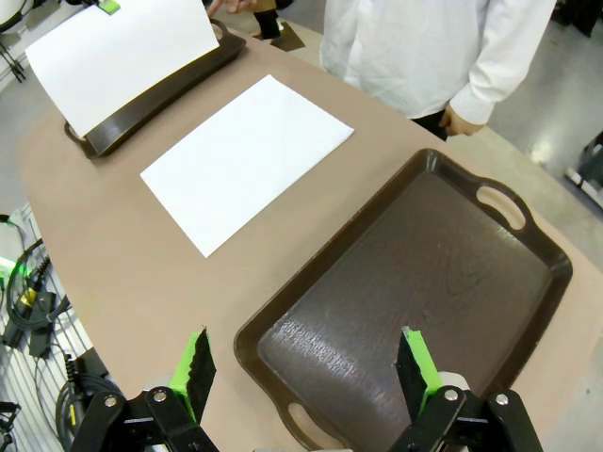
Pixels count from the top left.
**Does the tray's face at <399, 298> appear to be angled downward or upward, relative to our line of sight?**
Upward.

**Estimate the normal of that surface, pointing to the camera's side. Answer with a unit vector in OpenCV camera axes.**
x=-0.10, y=-0.42, z=-0.90

